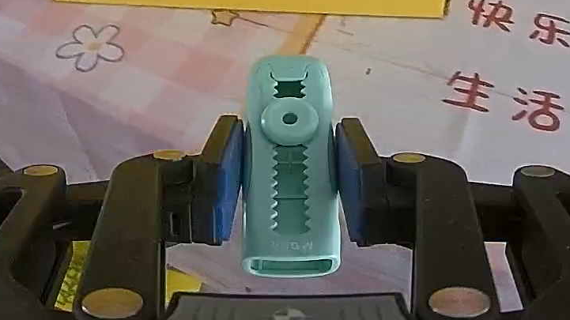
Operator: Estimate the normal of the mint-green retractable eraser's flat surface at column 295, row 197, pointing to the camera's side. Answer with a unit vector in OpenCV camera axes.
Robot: (-0.05, -0.14, -0.99)
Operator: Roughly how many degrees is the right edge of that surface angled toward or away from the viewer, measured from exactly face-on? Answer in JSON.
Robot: {"direction": "toward", "degrees": 2}
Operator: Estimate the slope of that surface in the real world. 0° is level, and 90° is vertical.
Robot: 26°
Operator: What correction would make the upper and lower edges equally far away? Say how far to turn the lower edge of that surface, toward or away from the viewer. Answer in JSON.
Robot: {"turn": "away", "degrees": 4}
